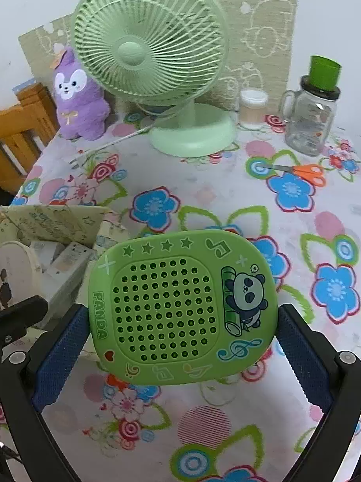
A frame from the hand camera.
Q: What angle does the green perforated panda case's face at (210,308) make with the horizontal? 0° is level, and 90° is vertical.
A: 15°.
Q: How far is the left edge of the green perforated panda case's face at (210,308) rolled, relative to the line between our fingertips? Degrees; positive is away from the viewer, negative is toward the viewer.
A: 2
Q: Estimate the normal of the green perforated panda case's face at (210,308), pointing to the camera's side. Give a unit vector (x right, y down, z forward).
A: x=-0.05, y=-0.25, z=-0.97
